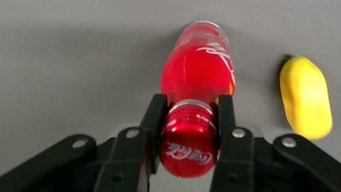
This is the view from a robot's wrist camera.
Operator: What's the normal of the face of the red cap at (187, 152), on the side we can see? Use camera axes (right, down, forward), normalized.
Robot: (-0.08, 0.36, -0.93)
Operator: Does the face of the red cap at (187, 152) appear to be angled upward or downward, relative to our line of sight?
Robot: downward
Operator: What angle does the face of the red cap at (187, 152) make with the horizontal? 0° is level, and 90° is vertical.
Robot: 3 degrees
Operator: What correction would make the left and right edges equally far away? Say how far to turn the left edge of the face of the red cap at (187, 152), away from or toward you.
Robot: turn it toward me by 1 degree
